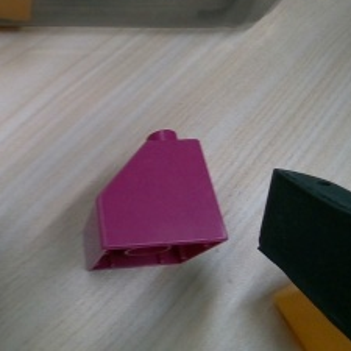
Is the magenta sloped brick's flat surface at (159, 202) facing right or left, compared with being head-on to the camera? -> Right.
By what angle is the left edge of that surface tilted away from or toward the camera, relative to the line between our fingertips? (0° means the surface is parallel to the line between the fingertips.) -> 3 degrees toward.
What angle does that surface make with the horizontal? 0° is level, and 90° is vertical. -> 3 degrees.
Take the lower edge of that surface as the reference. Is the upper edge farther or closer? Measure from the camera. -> Farther.
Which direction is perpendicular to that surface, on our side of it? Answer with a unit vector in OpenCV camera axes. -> [0.31, -0.47, -0.83]
